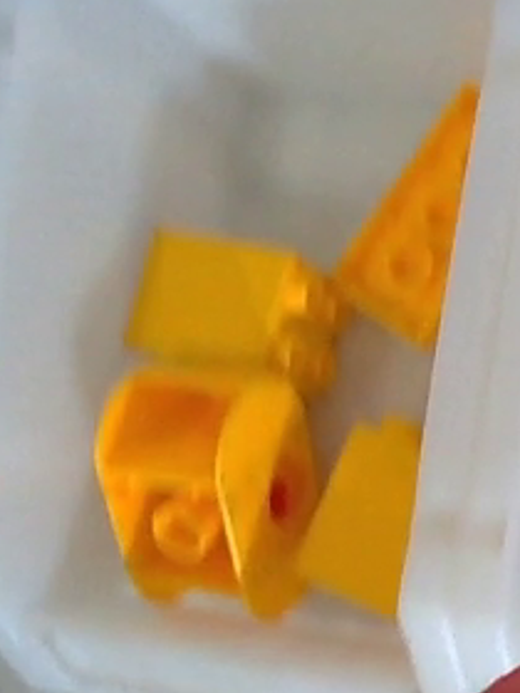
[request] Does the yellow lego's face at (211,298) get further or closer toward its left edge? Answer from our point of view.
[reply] further
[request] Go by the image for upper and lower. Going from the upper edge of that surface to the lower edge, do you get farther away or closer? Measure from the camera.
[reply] closer
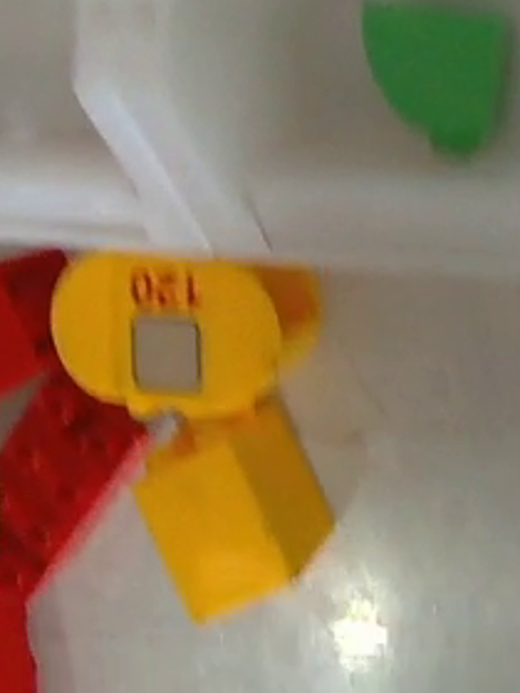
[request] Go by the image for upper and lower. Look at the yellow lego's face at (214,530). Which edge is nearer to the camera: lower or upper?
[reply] the upper edge
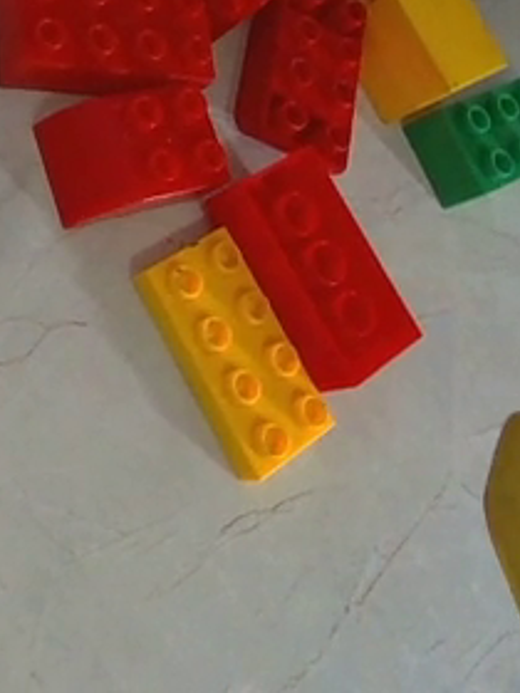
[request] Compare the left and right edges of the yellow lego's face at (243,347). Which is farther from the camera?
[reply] the right edge
